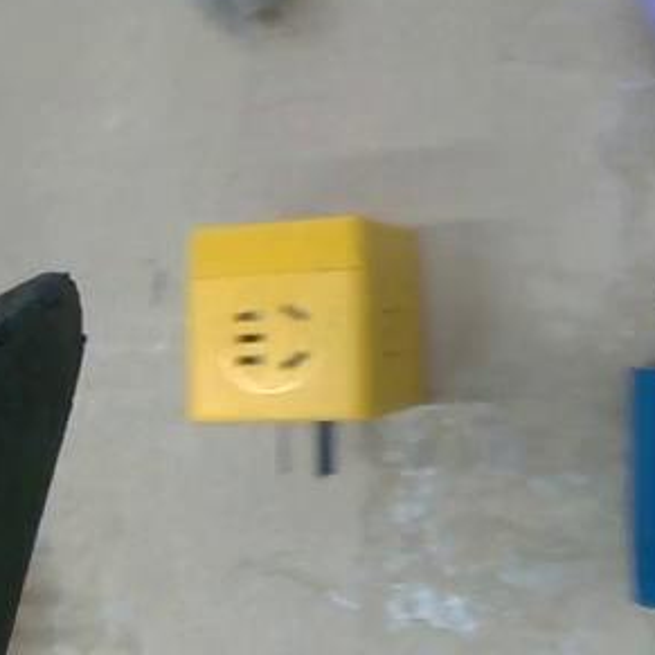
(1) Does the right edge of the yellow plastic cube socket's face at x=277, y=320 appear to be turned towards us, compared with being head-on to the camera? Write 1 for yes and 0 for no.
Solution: 1
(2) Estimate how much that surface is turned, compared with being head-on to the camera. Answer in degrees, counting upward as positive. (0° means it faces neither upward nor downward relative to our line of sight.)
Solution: 2
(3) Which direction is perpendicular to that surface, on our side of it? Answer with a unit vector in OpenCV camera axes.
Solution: (-0.36, -0.03, -0.93)
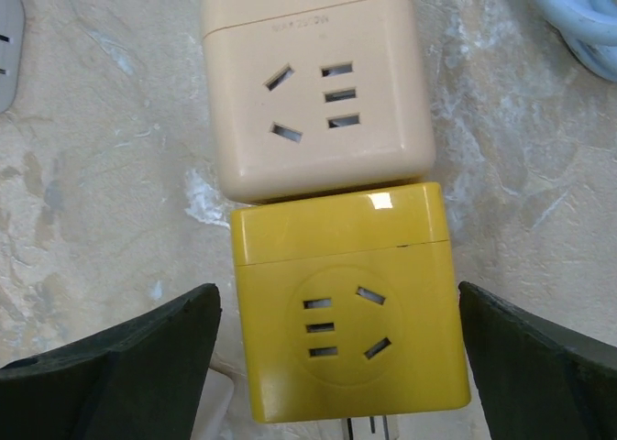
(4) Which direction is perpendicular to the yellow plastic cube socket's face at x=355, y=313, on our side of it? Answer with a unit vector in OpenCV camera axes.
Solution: (-0.18, 0.08, -0.98)
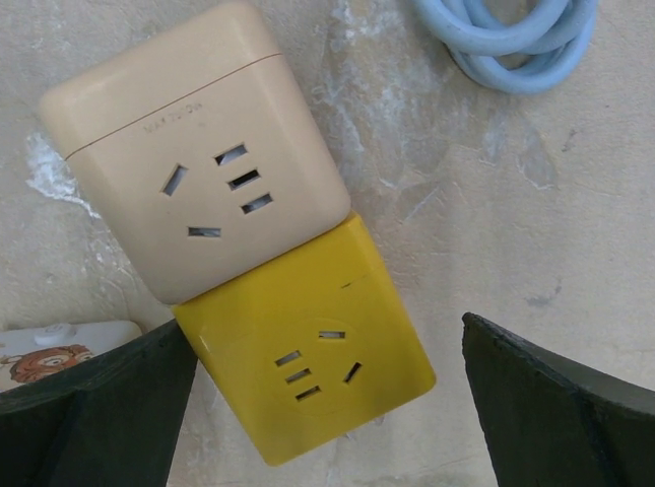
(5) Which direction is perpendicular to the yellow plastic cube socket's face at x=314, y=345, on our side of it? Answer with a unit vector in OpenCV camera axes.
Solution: (0.09, 0.25, -0.96)
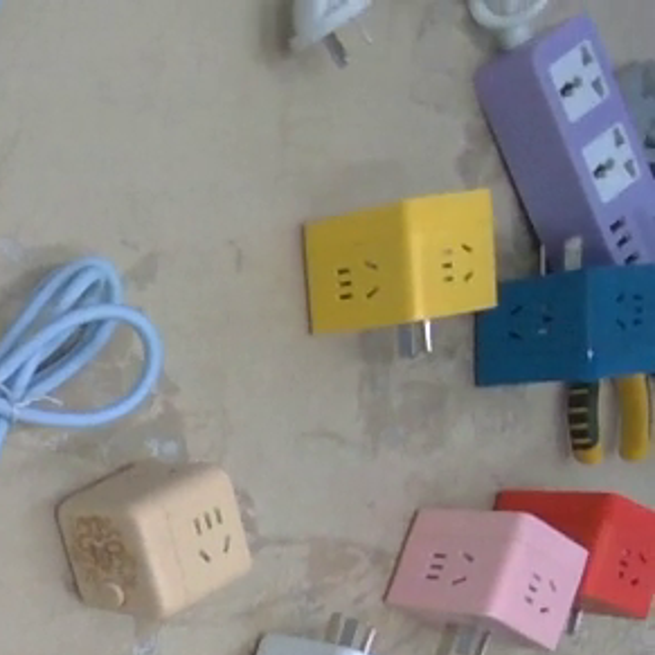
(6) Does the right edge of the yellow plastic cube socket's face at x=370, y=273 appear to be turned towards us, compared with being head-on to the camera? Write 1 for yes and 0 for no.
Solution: 1
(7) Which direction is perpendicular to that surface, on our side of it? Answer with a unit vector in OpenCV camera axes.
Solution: (-0.61, 0.10, -0.78)
